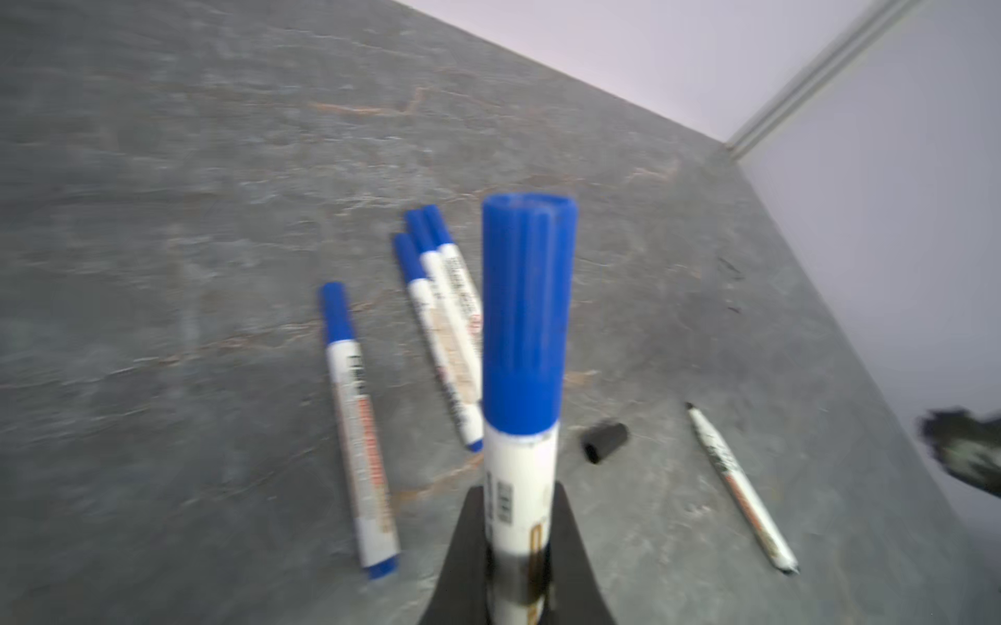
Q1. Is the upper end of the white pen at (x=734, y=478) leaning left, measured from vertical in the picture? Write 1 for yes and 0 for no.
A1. 1

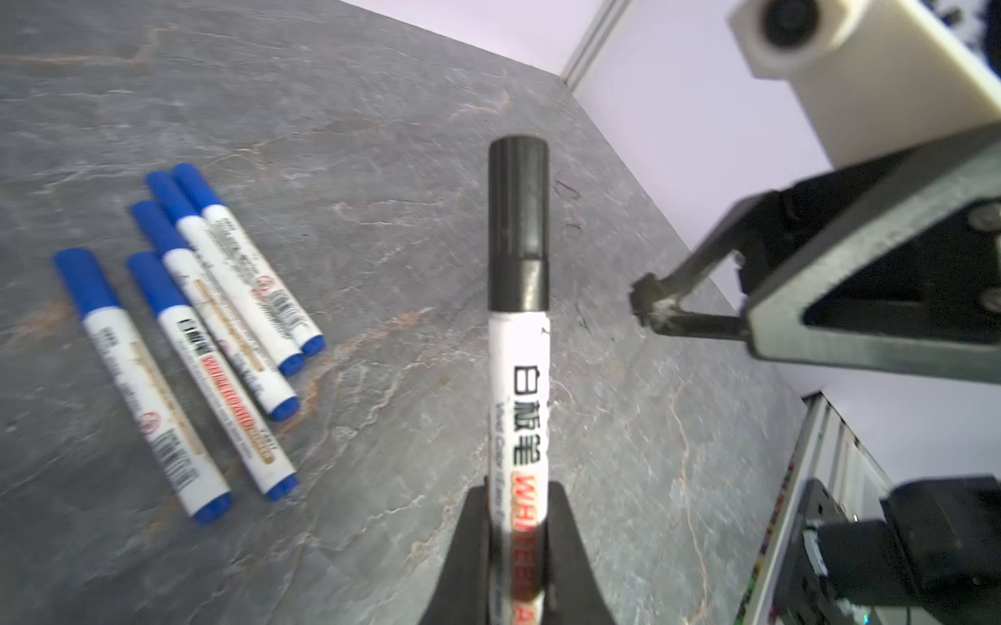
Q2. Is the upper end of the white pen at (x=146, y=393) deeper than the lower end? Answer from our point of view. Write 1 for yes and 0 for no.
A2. 1

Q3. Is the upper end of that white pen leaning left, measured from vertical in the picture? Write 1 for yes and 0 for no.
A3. 1

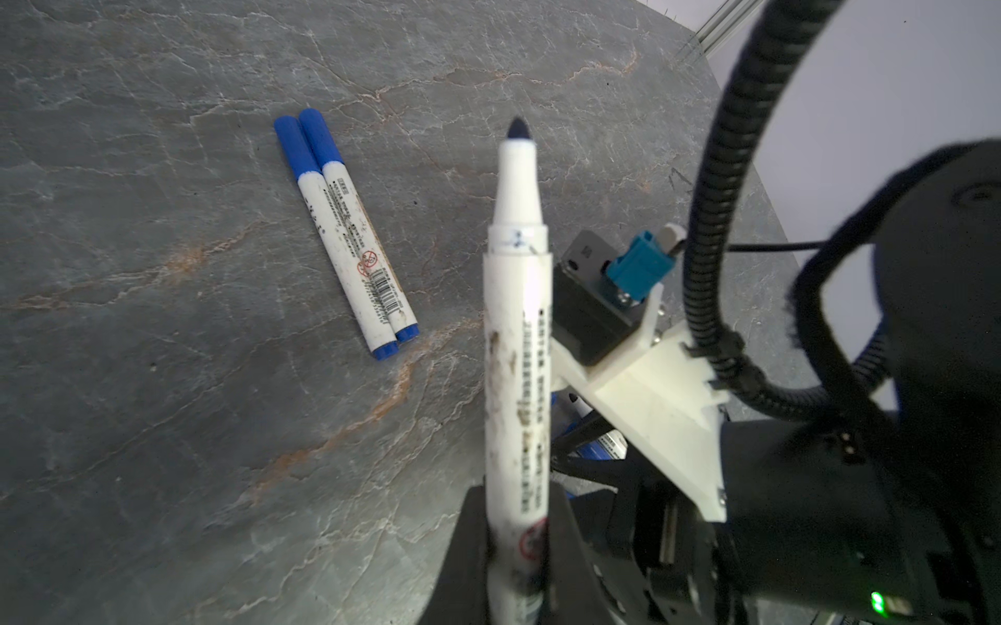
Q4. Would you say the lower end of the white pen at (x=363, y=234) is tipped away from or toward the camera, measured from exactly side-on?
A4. toward

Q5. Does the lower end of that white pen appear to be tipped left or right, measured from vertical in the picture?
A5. right

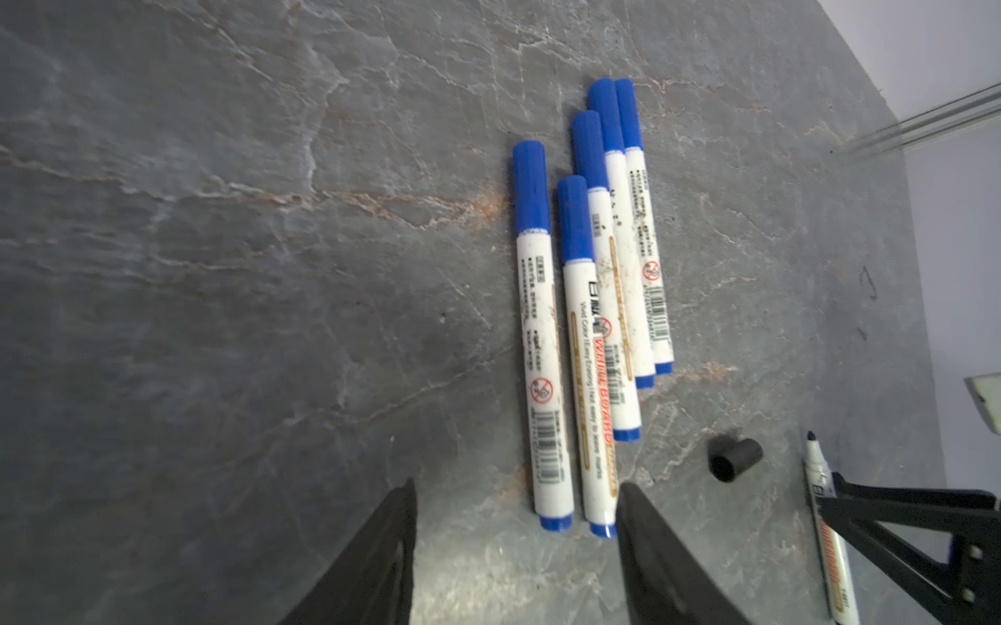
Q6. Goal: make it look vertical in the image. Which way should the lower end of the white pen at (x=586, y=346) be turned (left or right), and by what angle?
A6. turn it 5° left

